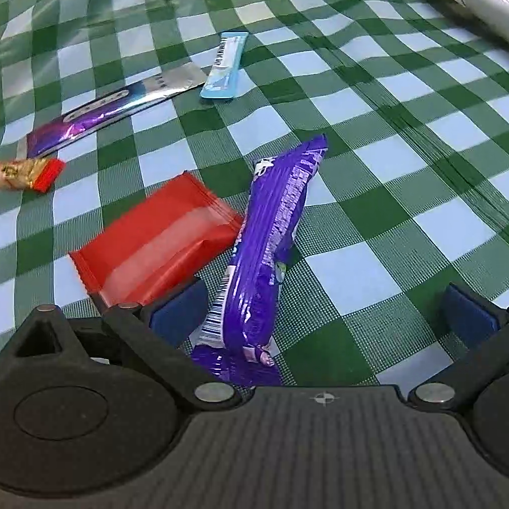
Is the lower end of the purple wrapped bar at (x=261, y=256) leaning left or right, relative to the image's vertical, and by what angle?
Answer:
15 degrees left.
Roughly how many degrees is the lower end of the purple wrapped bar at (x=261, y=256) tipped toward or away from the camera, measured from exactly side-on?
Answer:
25 degrees toward the camera.
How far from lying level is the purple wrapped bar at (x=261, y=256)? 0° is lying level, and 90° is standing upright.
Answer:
8 degrees.
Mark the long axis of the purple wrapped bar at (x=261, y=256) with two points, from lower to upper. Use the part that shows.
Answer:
(x=229, y=384) and (x=297, y=128)
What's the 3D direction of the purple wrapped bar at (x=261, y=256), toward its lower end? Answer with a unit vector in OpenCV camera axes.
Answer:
[-0.25, 0.89, -0.37]
